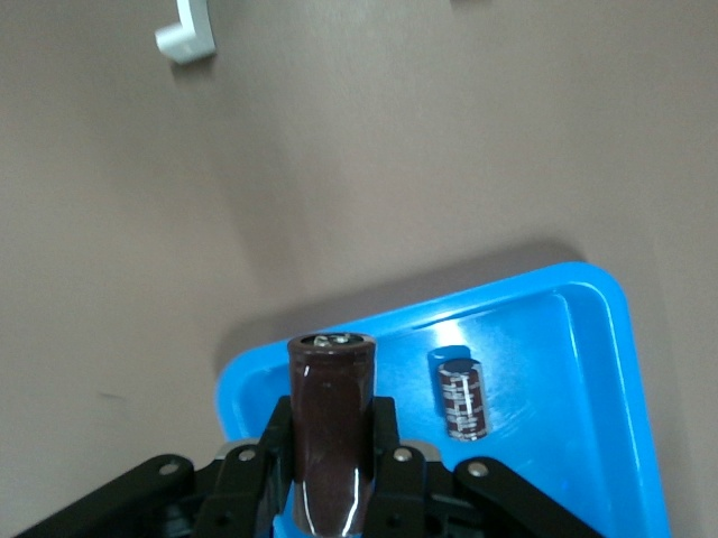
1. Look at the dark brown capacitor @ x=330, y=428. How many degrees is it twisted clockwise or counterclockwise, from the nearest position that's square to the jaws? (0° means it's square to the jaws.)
Counterclockwise by 1 degree.
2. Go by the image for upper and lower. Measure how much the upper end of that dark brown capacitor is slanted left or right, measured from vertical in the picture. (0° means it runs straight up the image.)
Left by 2 degrees.
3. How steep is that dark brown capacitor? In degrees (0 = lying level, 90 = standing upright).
8 degrees.
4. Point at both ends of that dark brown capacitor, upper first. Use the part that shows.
x=327, y=333 and x=334, y=537
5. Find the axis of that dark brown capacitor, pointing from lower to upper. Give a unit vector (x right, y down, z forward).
[-0.03, -1.00, 0.00]
